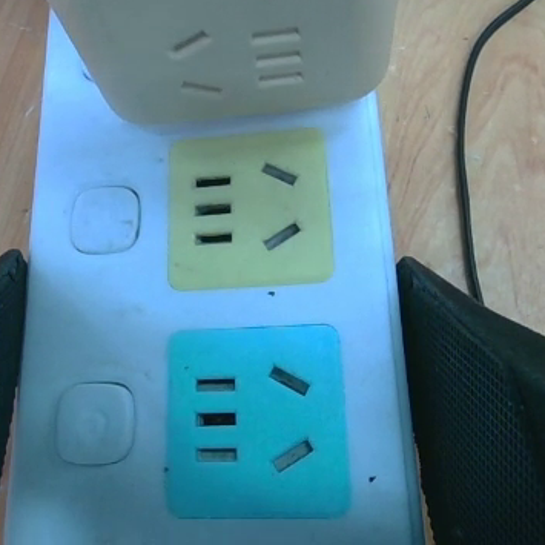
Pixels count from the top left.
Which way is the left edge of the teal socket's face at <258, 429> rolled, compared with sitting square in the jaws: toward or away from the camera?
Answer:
Away.
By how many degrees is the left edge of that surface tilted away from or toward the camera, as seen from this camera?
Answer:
Away by 7°.
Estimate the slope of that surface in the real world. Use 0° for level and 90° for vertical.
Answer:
2°.
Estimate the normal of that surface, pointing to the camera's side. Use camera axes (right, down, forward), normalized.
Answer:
(-0.11, -0.22, -0.97)
